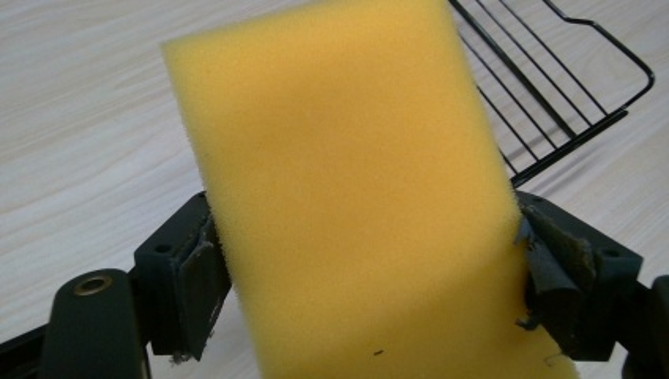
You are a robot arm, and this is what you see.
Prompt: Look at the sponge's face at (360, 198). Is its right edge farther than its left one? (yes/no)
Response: yes

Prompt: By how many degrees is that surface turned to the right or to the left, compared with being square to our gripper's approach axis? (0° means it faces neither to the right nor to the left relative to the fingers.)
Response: 6° right

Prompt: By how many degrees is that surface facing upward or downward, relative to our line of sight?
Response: 3° up

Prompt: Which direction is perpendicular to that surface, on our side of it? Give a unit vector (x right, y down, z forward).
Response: x=0.09, y=-0.08, z=-0.99

